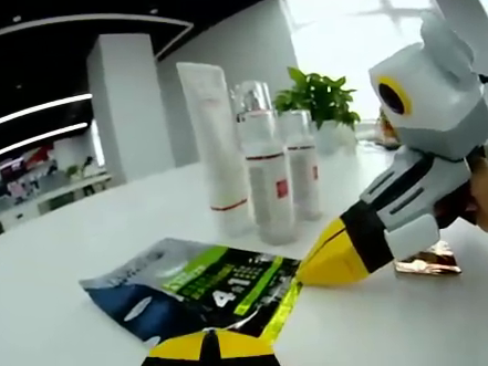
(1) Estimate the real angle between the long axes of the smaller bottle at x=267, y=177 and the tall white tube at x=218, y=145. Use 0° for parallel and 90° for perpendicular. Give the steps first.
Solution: Ends: lower x=277, y=244; upper x=254, y=110
Axis, upper to lower (right, down, forward): [0.17, 0.98, 0.11]
Other ends: upper x=198, y=58; lower x=236, y=234
Other axis, lower to upper: [-0.17, -0.98, -0.12]
Result: 0 degrees
